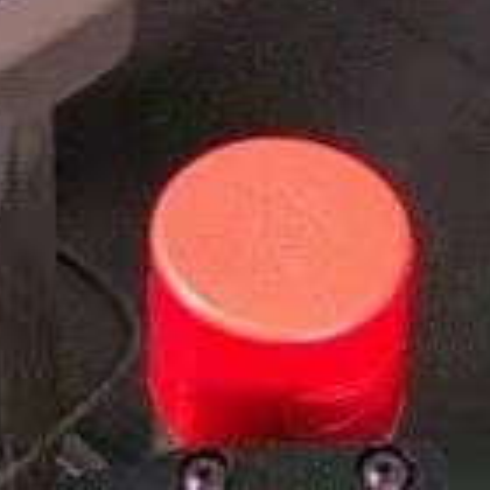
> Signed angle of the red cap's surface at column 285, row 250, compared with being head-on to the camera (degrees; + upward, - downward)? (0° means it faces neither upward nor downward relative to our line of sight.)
37
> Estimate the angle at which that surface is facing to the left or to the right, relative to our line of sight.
to the right by 4°
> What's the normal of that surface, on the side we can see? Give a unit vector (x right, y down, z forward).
(0.03, -0.60, -0.80)
